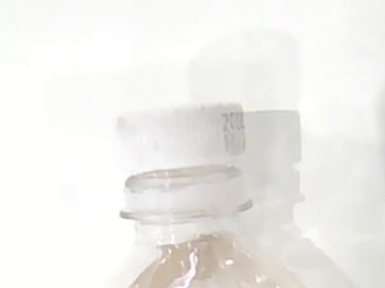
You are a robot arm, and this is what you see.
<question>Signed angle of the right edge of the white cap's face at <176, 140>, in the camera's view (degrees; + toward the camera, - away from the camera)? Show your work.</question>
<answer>Normal (right, down, forward): (-0.38, 0.07, -0.92)
Result: 24</answer>
